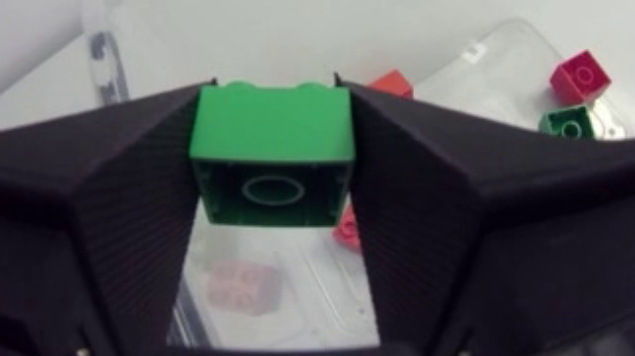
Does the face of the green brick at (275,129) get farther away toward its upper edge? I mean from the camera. Yes.
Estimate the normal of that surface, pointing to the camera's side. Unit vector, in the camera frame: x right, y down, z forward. [0.03, -0.34, -0.94]
